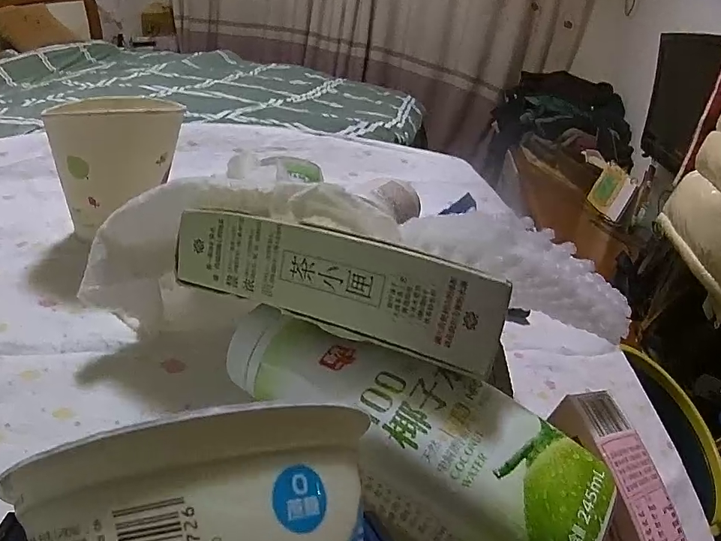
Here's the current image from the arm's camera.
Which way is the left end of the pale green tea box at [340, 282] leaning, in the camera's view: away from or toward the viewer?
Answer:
Away from the viewer
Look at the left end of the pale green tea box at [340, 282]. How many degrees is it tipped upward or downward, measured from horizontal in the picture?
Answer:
16° upward
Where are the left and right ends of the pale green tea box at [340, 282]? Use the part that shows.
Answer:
[174, 240] and [501, 337]
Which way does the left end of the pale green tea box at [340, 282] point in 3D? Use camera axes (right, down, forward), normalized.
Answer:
(-0.94, -0.25, 0.21)
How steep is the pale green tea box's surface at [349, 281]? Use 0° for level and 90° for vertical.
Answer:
70°
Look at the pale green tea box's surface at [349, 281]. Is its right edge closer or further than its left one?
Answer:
Closer
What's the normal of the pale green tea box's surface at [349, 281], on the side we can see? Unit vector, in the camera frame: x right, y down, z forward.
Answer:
(-0.24, 0.10, -0.97)
